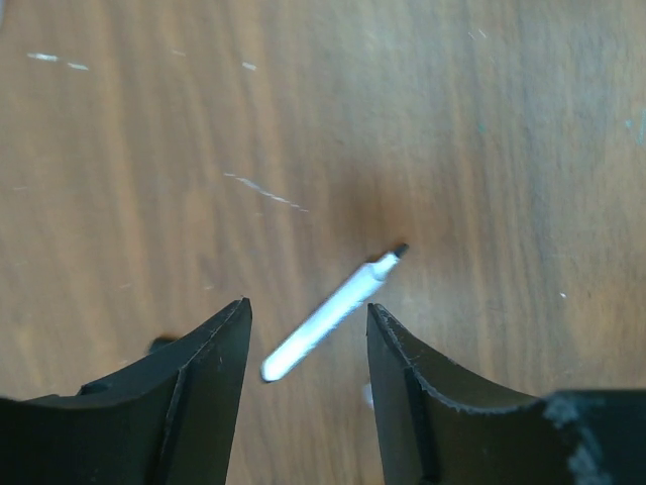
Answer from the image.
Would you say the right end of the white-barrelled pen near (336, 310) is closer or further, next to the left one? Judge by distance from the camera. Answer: closer
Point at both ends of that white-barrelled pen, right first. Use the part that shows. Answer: (406, 244) and (263, 379)
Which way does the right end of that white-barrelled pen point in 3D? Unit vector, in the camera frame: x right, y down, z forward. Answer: x=0.64, y=-0.68, z=-0.37
